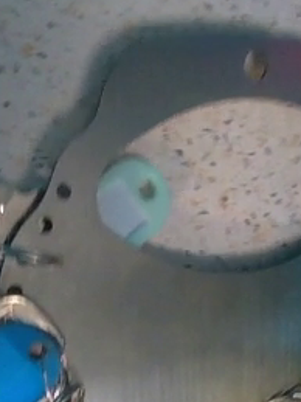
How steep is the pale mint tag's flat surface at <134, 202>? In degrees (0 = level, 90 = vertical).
1°.
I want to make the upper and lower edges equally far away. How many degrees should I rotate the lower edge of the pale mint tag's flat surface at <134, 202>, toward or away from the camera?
Turn it toward the camera by 3°.
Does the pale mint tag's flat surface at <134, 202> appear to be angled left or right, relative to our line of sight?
Right.
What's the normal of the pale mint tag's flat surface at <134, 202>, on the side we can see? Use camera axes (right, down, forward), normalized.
[0.62, 0.03, -0.78]
